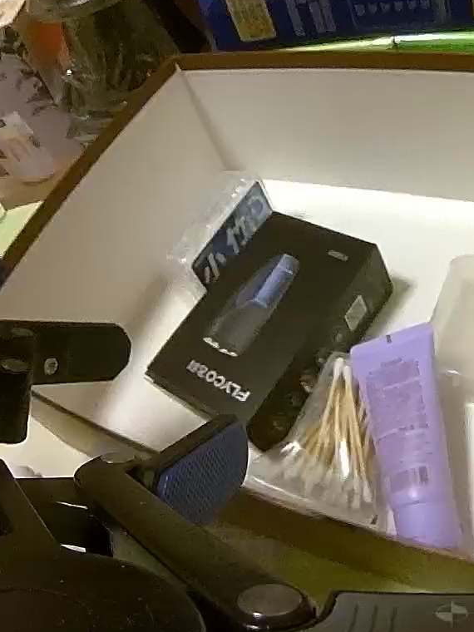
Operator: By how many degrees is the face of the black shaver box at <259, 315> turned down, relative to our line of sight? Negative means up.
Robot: -37
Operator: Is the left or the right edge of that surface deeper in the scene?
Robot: left
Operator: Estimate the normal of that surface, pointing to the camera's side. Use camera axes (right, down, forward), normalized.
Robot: [-0.38, -0.56, -0.74]
